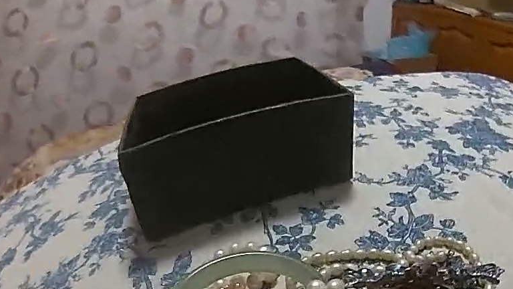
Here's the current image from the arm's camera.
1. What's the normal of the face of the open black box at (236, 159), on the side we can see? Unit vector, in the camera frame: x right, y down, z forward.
(0.20, 0.38, -0.90)
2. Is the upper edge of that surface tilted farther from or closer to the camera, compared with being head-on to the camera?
closer
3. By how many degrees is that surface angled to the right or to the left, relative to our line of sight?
right by 11°
